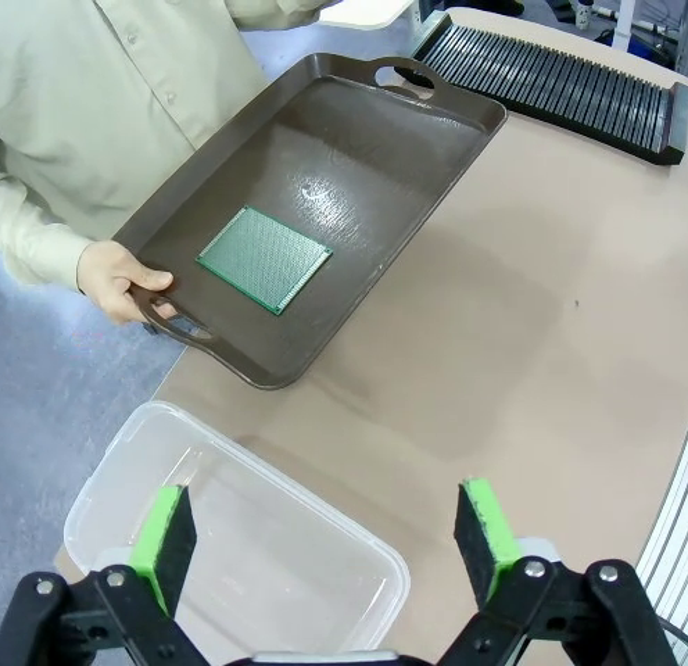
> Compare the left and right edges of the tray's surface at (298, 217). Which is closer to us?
The right edge
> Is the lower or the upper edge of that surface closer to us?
The lower edge
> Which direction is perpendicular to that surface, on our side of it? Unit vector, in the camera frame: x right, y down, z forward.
(-0.19, -0.41, -0.89)
